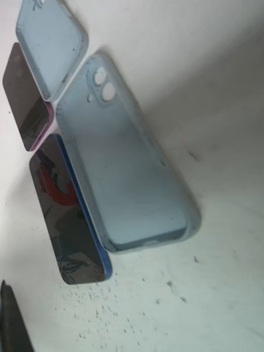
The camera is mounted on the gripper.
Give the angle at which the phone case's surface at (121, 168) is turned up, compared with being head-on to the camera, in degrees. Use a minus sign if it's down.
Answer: -2
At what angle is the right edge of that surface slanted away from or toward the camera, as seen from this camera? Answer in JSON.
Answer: {"direction": "toward", "degrees": 39}
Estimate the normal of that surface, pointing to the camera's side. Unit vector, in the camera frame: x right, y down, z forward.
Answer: (-0.60, 0.04, -0.80)
